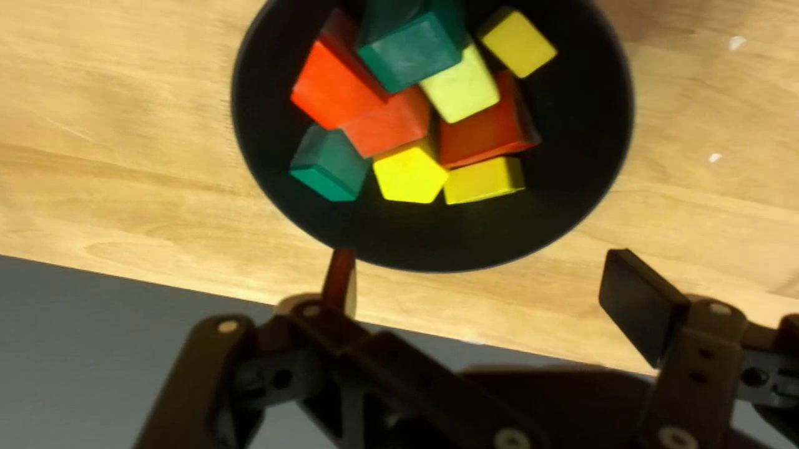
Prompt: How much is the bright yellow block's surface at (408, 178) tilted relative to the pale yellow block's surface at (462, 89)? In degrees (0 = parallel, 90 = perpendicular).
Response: 5°

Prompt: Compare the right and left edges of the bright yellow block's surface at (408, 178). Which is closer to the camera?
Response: Right

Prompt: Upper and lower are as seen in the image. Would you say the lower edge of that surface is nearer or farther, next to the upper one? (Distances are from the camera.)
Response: Farther

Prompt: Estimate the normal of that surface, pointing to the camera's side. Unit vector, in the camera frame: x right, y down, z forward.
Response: [-0.15, 0.71, -0.69]

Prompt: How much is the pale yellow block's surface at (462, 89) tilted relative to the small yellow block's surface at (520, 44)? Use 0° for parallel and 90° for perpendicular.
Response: 16°

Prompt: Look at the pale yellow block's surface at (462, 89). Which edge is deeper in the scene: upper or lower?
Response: Lower

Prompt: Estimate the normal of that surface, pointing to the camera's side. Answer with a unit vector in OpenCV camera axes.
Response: [-0.07, 0.74, -0.67]

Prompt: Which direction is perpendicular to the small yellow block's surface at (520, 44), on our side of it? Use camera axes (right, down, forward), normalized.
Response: [-0.33, 0.74, -0.59]

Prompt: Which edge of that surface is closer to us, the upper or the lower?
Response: Upper

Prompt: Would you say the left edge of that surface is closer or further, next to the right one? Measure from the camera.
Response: Further

